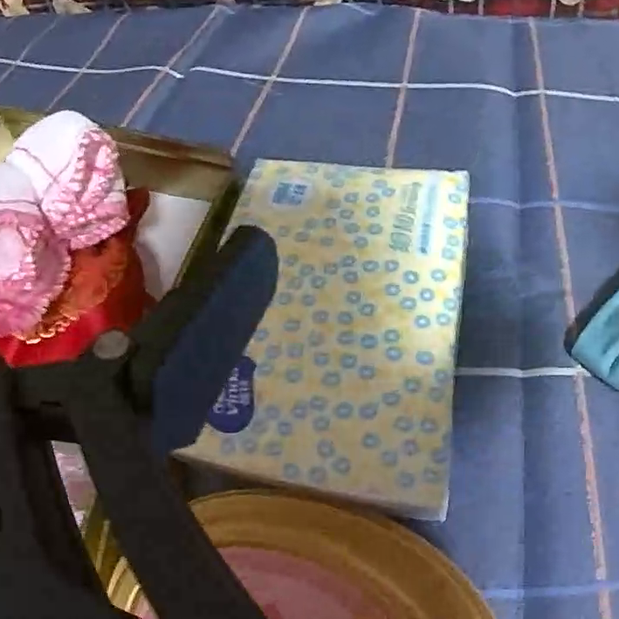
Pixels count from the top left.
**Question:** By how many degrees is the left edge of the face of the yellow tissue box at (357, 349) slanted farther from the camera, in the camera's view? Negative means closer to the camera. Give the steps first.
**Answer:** Normal (right, down, forward): x=-0.20, y=-0.47, z=-0.86
Result: 8

